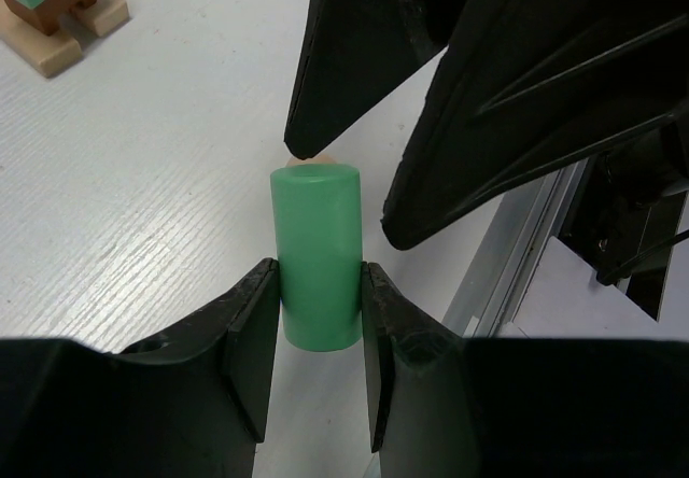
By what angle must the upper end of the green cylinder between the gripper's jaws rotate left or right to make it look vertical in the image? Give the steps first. Ends: upper (312, 164); lower (323, 351)
Result: turn it 3 deg right
